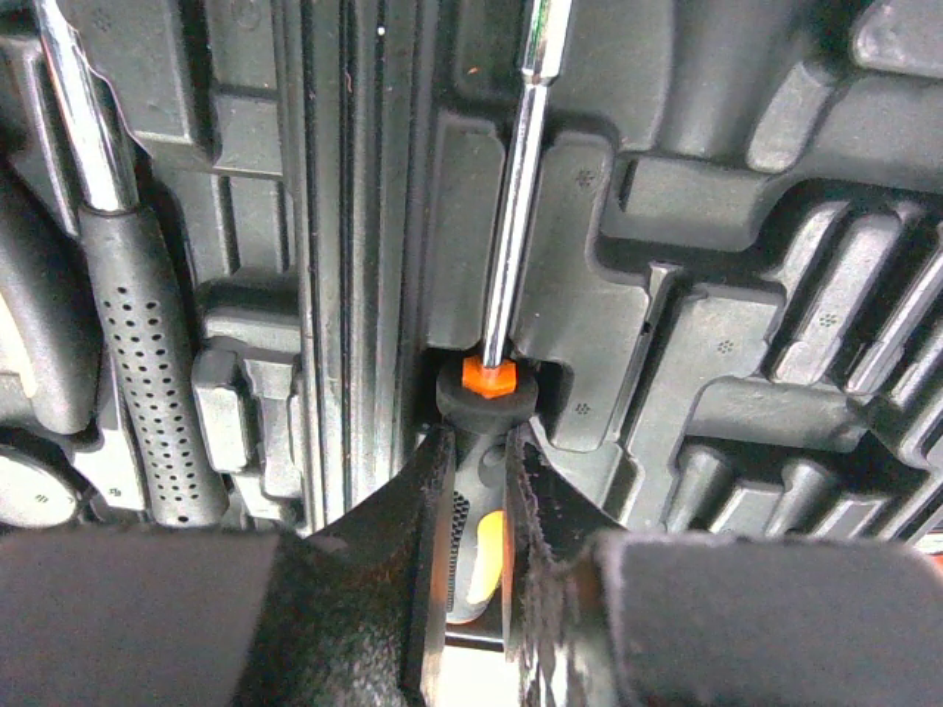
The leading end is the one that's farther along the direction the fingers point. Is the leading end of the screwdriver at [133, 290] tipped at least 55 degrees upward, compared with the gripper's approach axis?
yes
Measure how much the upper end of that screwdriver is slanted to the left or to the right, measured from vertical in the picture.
left by 14 degrees
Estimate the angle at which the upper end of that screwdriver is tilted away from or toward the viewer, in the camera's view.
toward by 33 degrees
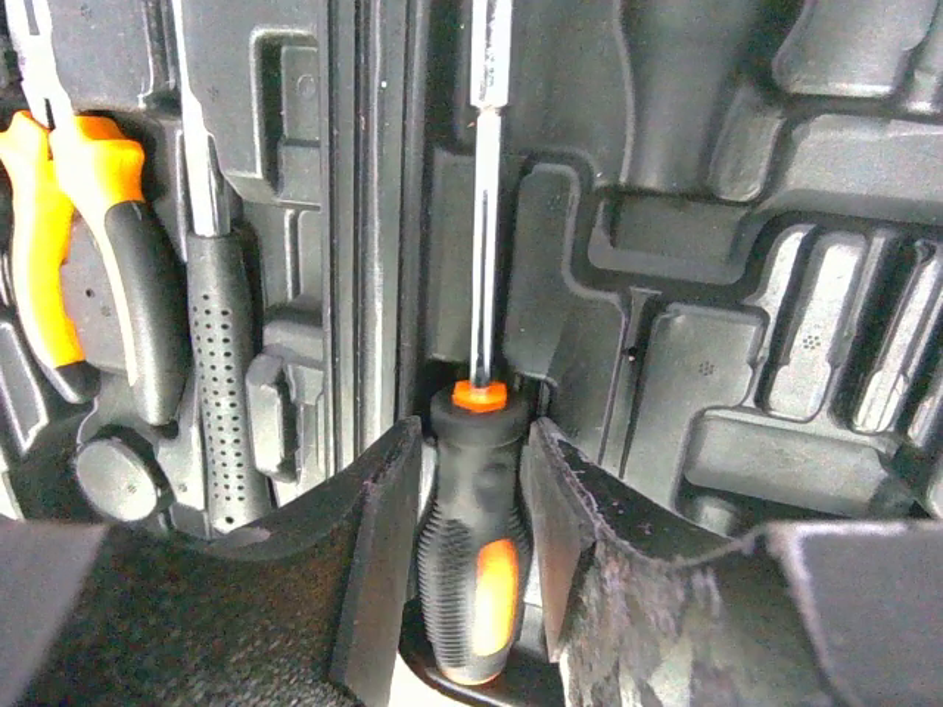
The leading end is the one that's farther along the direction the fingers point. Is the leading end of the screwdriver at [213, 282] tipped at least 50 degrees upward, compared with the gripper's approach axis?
yes
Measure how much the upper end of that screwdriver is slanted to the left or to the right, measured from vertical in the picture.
left by 6 degrees
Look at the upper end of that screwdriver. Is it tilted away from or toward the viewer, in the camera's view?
toward
